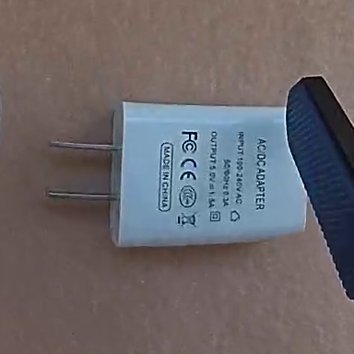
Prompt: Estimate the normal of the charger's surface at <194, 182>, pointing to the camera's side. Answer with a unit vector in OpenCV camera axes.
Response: x=0.23, y=0.10, z=-0.97

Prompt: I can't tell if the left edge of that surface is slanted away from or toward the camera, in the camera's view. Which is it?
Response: toward the camera

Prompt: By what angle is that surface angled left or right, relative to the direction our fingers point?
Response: right by 11 degrees

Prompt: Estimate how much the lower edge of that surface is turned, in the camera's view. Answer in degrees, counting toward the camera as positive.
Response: -7

